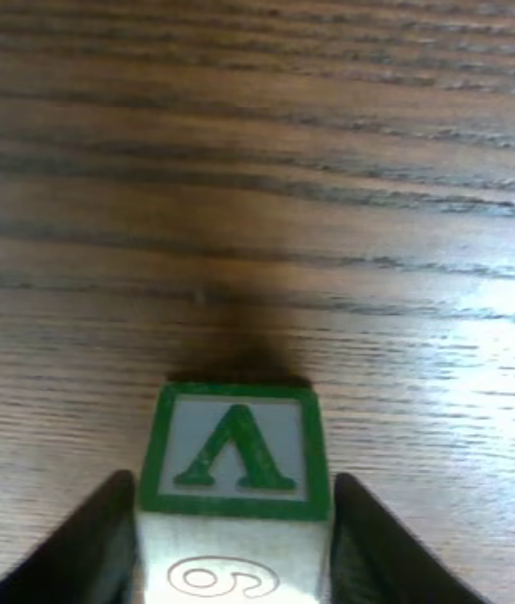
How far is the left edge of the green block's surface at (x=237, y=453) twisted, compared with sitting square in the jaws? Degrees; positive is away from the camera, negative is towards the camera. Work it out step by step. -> Normal (right, down, forward): (0.00, -0.75, -0.66)
Line between the fingertips: (1.00, 0.01, 0.04)
Result: 2
